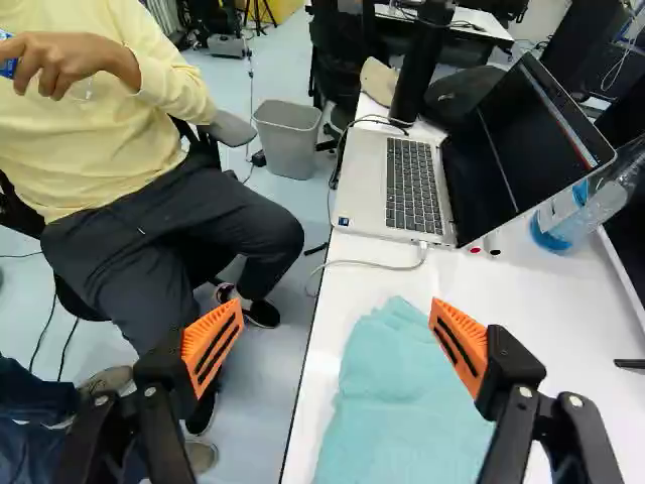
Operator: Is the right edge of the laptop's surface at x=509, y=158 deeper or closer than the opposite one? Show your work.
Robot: Normal (right, down, forward): x=-0.91, y=-0.33, z=-0.23
Result: closer
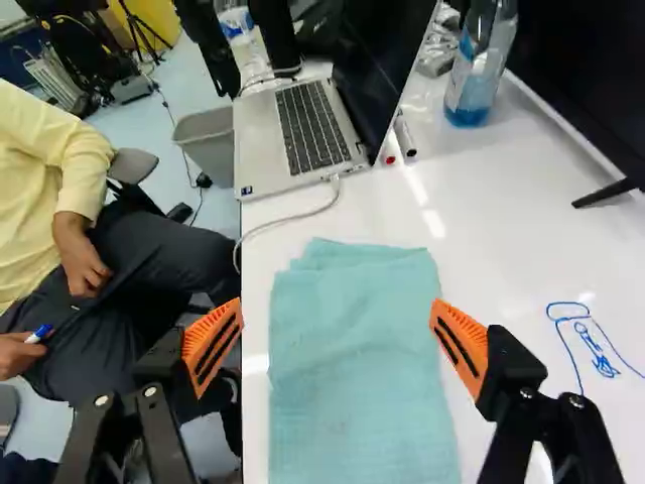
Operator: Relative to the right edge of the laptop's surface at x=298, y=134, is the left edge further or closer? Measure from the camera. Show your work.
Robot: Normal (right, down, forward): x=-0.17, y=-0.52, z=-0.83
Result: further
